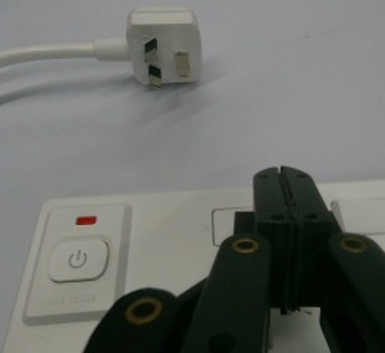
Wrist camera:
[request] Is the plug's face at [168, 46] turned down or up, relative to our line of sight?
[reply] down
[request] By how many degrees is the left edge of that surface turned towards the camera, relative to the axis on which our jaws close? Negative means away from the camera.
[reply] 13
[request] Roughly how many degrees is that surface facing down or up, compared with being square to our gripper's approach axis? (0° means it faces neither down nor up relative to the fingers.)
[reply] down by 29 deg
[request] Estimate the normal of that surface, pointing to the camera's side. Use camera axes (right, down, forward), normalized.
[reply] x=0.10, y=0.71, z=-0.70
